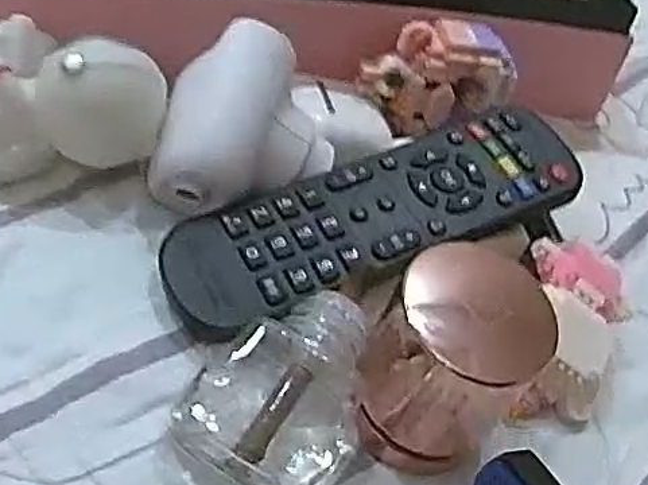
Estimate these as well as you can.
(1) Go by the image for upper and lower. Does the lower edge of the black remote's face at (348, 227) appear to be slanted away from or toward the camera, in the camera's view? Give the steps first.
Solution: Normal (right, down, forward): [0.11, -0.60, -0.79]
Result: toward
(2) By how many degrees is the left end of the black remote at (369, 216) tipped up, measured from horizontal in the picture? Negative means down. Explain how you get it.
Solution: Ends: left (166, 291); right (569, 138)
Result: -21
